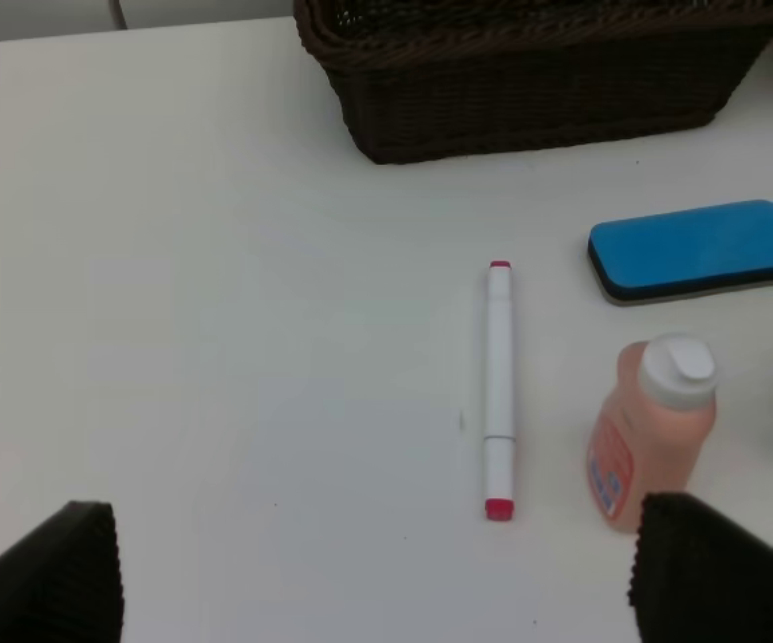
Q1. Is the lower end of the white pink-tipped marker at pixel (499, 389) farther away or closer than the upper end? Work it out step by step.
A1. Ends: lower (500, 521); upper (499, 261)
Axis, upper to lower (right, down, forward): [-0.09, 0.77, -0.64]
Result: Closer.

